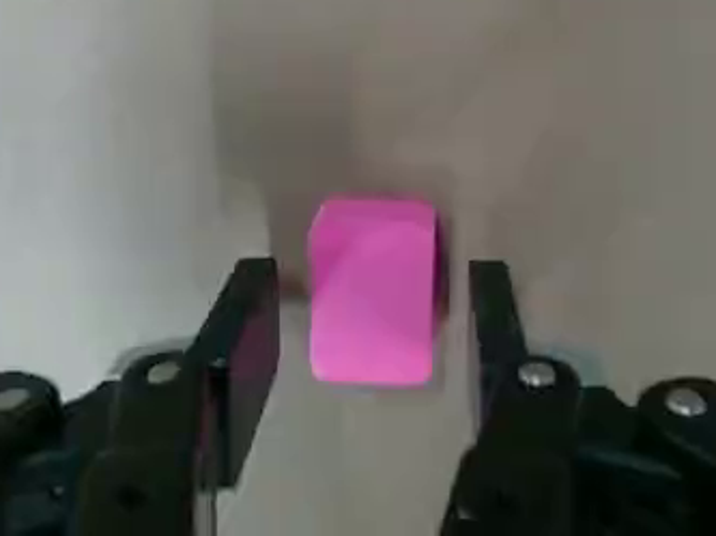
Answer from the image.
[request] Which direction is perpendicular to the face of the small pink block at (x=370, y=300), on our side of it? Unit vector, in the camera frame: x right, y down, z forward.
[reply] [-0.09, 0.40, -0.91]
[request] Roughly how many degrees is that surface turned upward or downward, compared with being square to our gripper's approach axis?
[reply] 0°.
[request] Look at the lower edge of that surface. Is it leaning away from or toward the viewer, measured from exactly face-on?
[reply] Away.
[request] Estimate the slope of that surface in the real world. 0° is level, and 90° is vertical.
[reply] 4°.
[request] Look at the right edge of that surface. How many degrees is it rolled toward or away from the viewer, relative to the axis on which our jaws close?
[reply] 0°.
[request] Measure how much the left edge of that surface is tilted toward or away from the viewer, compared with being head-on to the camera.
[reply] 5° away.
